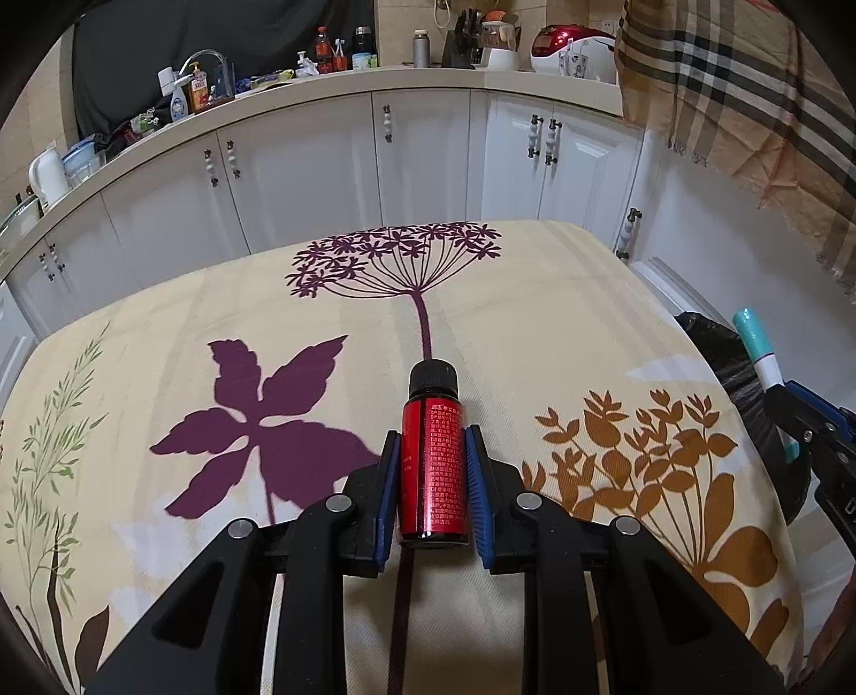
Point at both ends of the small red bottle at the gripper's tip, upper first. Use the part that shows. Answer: (433, 359) and (432, 548)
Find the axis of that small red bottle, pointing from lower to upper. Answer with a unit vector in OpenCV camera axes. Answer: (0.02, -0.72, 0.69)
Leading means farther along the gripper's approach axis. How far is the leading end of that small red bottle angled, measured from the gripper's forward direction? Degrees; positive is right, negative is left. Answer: 1
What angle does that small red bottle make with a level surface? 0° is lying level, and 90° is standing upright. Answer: 1 degree.
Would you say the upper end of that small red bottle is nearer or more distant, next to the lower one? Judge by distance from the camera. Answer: More distant.
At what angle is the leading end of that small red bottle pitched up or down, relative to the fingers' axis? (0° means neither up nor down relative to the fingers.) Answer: 33 degrees up.
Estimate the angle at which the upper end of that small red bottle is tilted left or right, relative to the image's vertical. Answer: 0 degrees.
